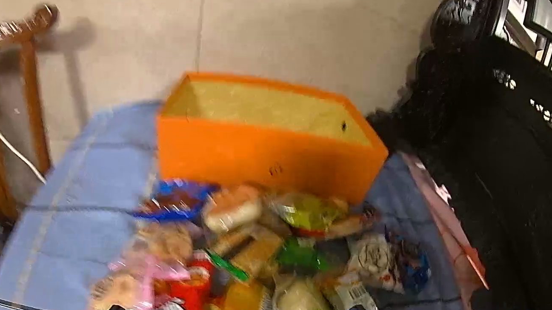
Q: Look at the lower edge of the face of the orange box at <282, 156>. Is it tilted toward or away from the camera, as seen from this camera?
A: Away from the camera
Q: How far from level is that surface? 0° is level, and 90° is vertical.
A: 87 deg
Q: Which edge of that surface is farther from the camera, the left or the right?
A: The right edge
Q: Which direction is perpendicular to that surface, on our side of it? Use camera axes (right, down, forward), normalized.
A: x=0.10, y=0.55, z=-0.83
